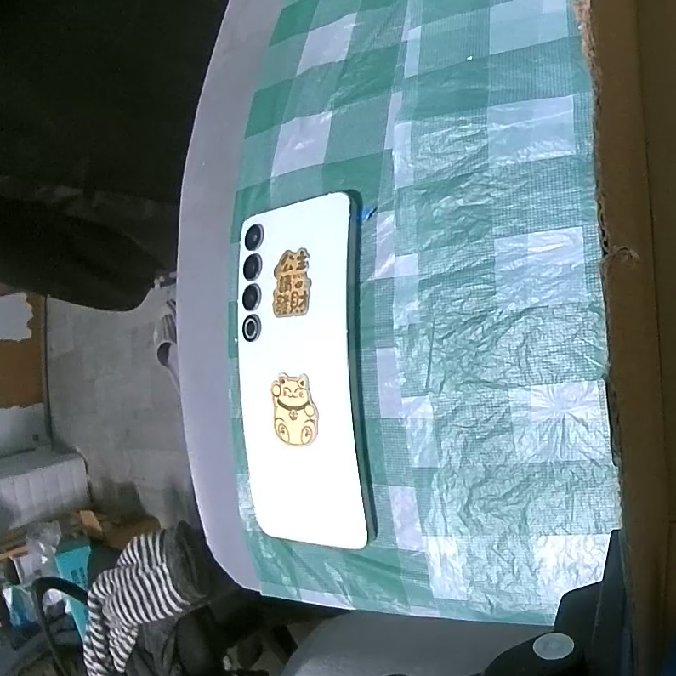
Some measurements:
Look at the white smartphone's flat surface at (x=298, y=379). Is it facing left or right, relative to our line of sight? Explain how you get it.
Normal (right, down, forward): (-0.59, 0.00, -0.81)
Result: Left
